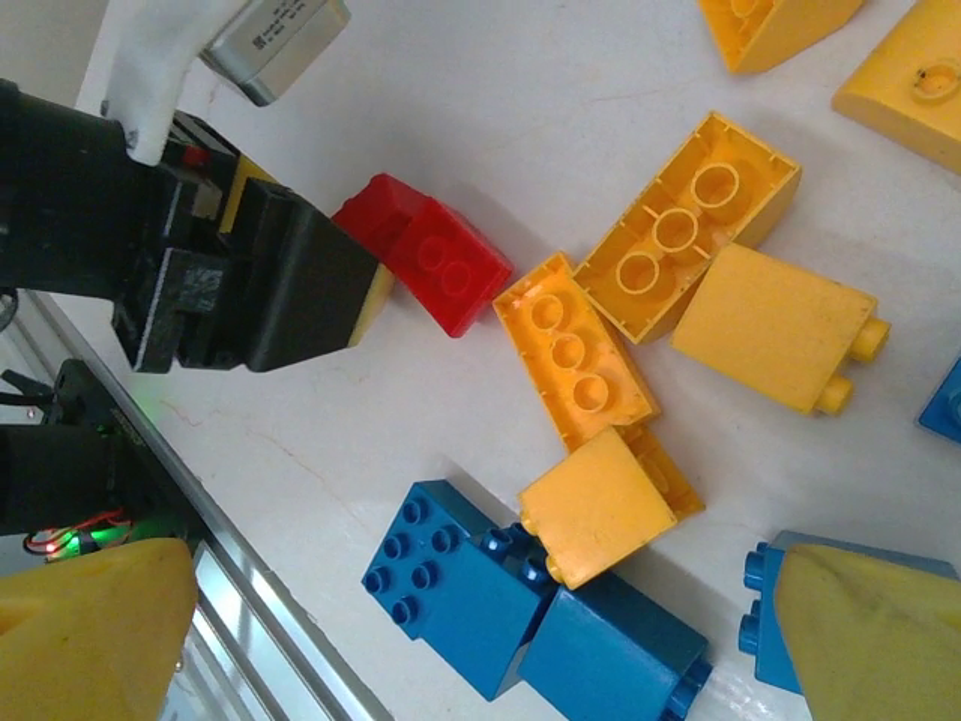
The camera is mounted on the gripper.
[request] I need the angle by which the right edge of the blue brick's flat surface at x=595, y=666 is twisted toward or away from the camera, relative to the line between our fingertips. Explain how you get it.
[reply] Normal (right, down, forward): x=-0.54, y=-0.11, z=-0.84
Line between the fingertips: x=1.00, y=0.01, z=0.00
Result: Toward by 32 degrees
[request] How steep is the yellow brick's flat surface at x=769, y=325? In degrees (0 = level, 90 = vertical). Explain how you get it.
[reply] Normal (right, down, forward): x=-0.54, y=-0.08, z=-0.83
Up: x=-0.55, y=-0.11, z=-0.83
Result: 2 degrees
